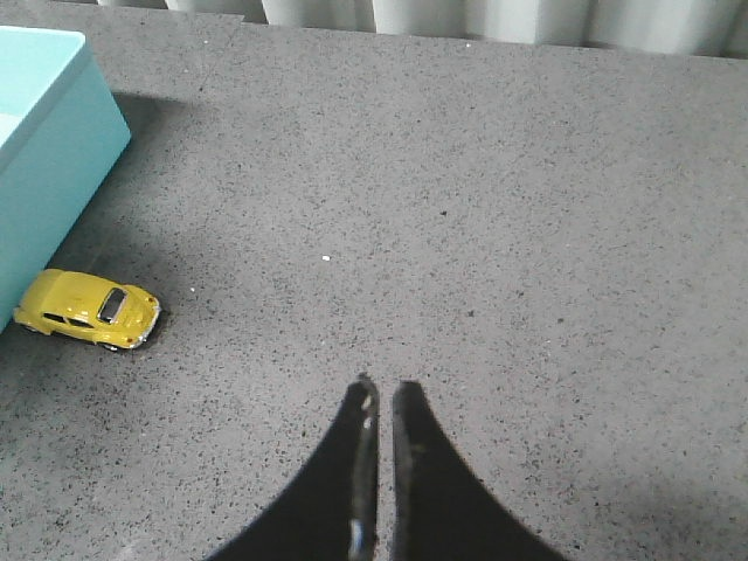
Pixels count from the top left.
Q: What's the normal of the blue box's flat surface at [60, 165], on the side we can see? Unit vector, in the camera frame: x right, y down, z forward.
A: x=0.97, y=0.21, z=-0.14
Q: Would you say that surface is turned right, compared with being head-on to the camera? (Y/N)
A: Y
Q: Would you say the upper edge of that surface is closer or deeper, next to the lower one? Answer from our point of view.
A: Closer
